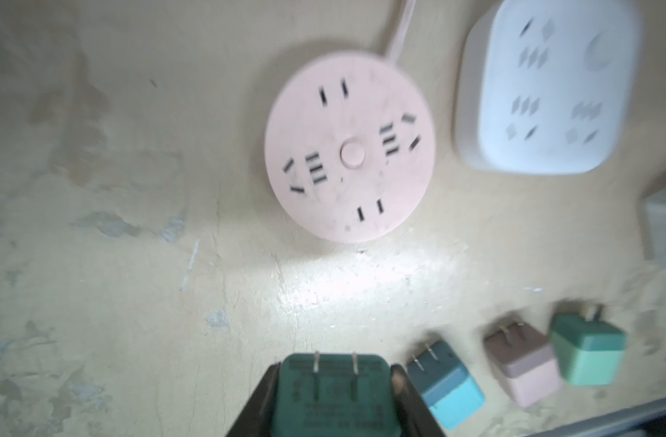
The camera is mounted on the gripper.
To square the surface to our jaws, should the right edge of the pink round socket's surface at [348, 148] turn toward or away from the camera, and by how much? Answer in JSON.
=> {"turn": "toward", "degrees": 5}
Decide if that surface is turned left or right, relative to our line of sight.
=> Right.
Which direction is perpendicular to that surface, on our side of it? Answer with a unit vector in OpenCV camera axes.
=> x=0.08, y=0.20, z=-0.98
